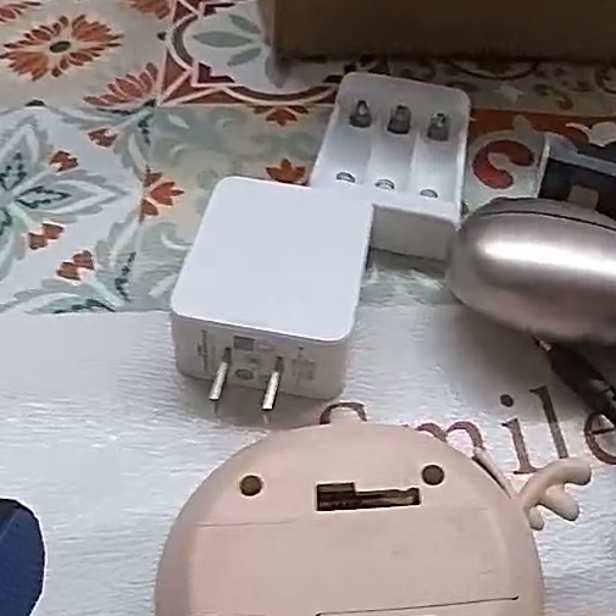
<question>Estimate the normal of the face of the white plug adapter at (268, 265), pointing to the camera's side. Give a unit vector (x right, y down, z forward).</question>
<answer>[0.06, -0.65, -0.75]</answer>
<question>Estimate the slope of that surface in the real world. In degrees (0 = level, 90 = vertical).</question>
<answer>0 degrees</answer>
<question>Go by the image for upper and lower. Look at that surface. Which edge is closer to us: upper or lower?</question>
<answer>lower</answer>
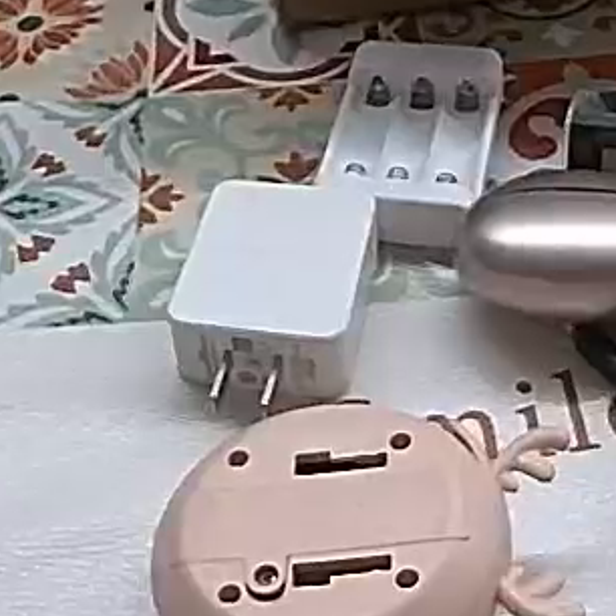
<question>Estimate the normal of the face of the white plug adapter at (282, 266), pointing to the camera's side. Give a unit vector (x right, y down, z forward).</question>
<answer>[-0.06, -0.68, -0.73]</answer>
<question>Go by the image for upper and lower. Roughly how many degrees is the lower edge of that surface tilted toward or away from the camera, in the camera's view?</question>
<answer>45 degrees toward</answer>
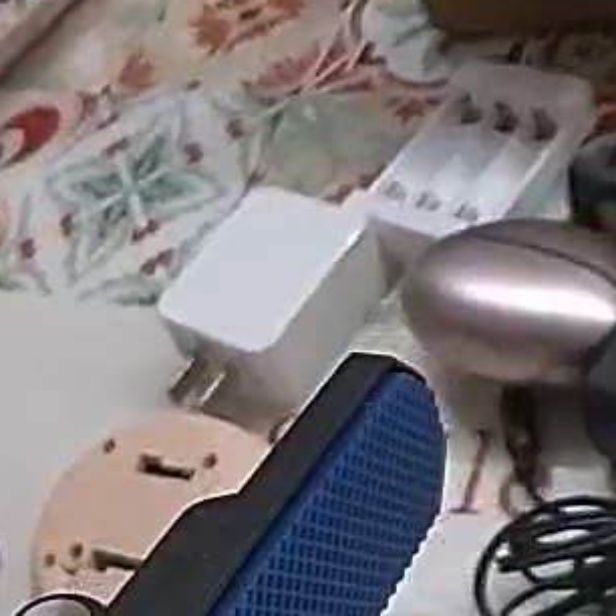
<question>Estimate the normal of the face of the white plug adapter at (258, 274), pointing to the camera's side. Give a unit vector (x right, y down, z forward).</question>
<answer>[-0.34, -0.67, -0.66]</answer>
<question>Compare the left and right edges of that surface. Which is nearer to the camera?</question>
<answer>right</answer>
